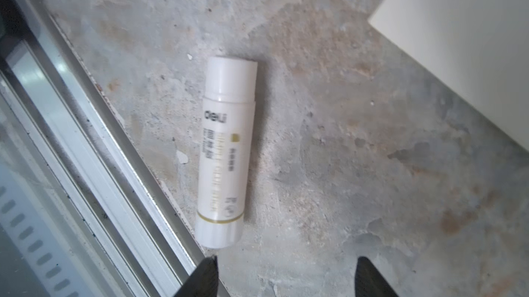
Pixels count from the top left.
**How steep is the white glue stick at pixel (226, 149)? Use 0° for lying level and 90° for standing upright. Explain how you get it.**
Ends: upper (232, 57); lower (218, 248)
Axis, lower to upper (right, down, forward): x=0.10, y=-0.95, z=-0.29
Up: x=-0.26, y=0.27, z=-0.93
Result: 1°.

